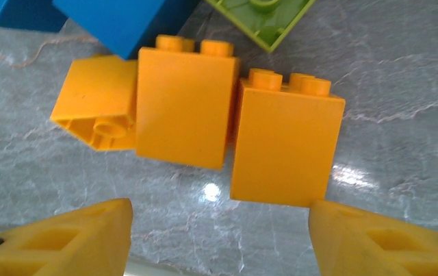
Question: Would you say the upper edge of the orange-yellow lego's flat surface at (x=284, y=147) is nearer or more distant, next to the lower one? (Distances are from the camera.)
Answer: nearer

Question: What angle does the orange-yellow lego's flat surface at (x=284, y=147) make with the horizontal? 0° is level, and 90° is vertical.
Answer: 7°

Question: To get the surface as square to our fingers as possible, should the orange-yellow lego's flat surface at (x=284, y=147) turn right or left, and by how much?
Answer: turn it 1° right

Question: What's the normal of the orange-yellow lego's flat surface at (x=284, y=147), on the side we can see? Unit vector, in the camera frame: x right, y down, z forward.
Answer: (-0.03, 0.32, -0.95)

